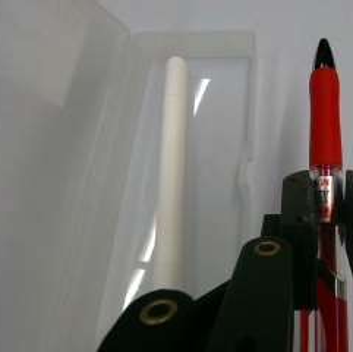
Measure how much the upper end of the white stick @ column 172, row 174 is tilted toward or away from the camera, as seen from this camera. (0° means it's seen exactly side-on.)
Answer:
away from the camera by 26°
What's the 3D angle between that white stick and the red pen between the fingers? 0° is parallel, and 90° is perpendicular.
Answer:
9°
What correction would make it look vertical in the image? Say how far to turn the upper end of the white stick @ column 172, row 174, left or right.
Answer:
turn it left by 3°
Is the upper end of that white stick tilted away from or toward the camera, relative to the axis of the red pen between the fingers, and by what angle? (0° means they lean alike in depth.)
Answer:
away from the camera by 9°
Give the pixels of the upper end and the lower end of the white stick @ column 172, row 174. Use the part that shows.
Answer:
column 177, row 58 and column 167, row 290
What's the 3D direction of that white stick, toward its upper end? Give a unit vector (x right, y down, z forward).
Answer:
[0.03, -0.92, 0.39]
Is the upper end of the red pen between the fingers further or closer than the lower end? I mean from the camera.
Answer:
further
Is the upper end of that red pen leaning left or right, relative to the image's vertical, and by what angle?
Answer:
left by 2°
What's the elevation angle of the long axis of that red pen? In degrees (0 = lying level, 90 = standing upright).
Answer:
7°
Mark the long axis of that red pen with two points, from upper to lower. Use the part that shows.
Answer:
column 323, row 38 and column 333, row 351
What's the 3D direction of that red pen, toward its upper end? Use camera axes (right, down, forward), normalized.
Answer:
[0.09, -0.97, 0.24]
